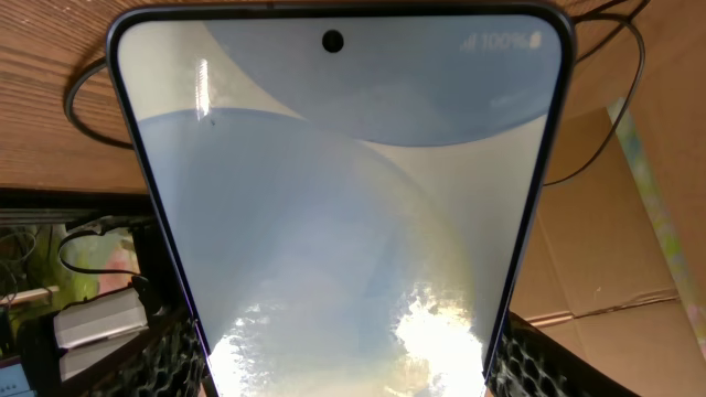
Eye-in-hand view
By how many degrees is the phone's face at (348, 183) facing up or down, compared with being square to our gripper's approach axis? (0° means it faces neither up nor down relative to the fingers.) 1 degree down.
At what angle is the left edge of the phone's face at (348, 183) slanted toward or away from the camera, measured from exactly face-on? 2 degrees away from the camera.
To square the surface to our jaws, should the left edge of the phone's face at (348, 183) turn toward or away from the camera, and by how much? Turn it 1 degree toward the camera.
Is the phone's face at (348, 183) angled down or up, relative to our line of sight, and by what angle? 25 degrees down.
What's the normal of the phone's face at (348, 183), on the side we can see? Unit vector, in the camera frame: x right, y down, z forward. [-0.02, 0.46, -0.89]
